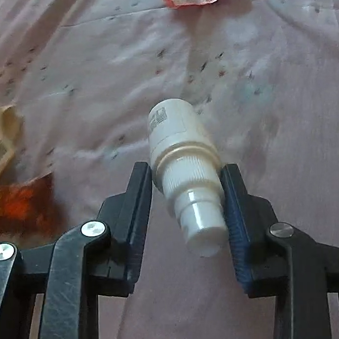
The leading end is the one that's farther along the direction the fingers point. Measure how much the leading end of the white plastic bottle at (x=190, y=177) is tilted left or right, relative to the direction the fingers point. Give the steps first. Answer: Ends: upper (x=172, y=97); lower (x=208, y=256)
Axis, lower to upper (right, down, forward): [-0.12, -0.75, 0.65]
Fingers: [0.04, -0.49, 0.87]
Result: 10° left
